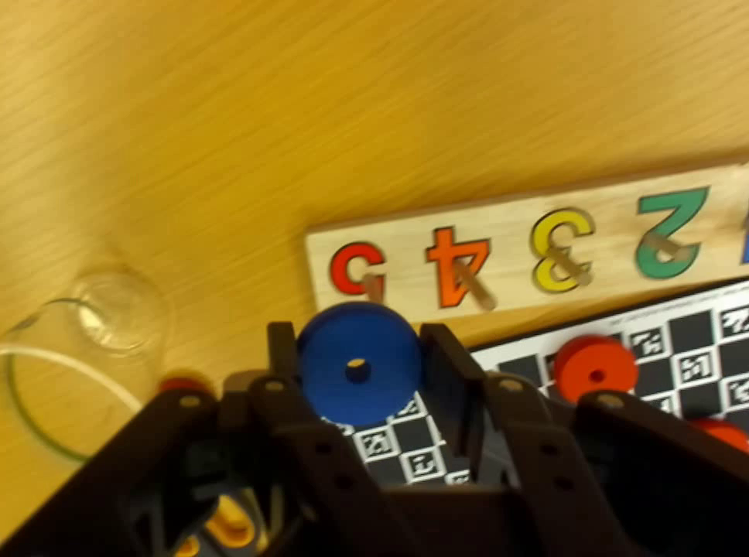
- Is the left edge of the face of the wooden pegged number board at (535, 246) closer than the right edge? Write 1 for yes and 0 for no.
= 1
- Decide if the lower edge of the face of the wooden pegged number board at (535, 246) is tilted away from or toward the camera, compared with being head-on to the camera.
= away
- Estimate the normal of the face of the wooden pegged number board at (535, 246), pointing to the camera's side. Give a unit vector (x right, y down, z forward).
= [0.12, 0.42, -0.90]
